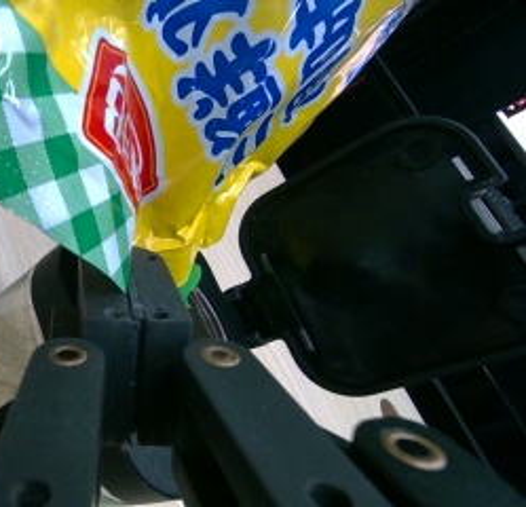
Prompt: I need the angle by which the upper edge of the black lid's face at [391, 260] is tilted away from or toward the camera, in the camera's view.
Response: 0°

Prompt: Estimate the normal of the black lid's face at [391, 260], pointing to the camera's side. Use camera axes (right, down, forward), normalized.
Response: (-0.31, -0.01, -0.95)

